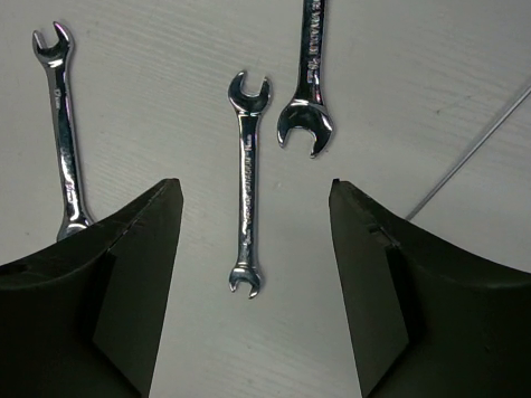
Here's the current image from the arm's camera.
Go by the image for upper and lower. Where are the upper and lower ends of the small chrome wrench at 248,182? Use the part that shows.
249,72 and 246,297
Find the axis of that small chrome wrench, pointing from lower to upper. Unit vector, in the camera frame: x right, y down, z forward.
(0.02, -0.95, -0.30)
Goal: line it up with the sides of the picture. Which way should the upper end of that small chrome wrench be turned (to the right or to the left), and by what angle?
turn it 1 deg left
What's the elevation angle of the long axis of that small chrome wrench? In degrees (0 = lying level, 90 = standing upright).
0 deg
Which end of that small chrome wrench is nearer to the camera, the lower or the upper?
upper
